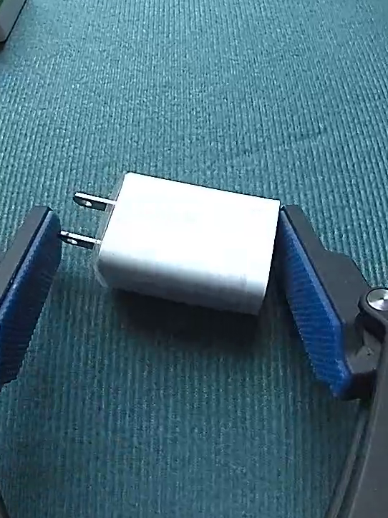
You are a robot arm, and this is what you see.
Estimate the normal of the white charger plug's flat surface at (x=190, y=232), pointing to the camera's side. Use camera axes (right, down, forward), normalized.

x=-0.04, y=-0.31, z=-0.95

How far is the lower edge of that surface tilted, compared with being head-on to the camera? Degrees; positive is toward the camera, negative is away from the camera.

21

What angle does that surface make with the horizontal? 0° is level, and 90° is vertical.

2 deg.

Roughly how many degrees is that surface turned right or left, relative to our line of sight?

Left by 3 deg.

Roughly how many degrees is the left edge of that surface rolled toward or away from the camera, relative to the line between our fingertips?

Away by 5 deg.

